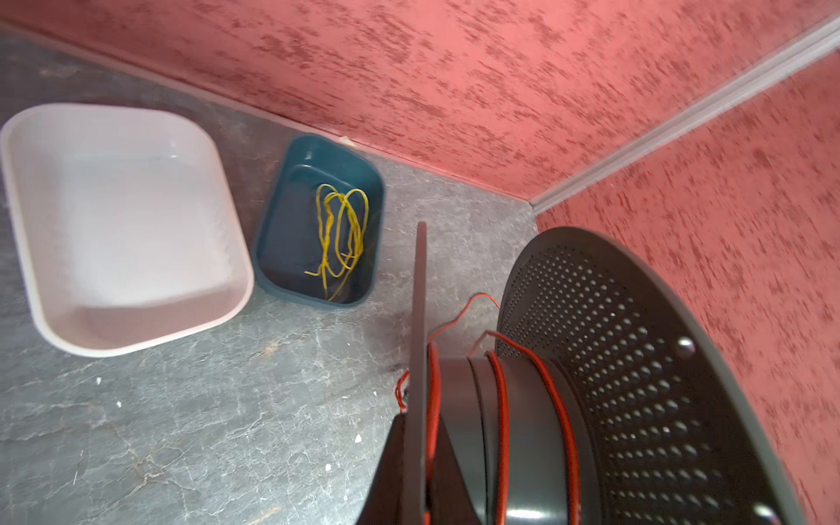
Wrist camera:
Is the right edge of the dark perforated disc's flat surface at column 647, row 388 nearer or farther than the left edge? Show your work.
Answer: Normal (right, down, forward): x=-0.99, y=-0.03, z=-0.11
Result: Nearer
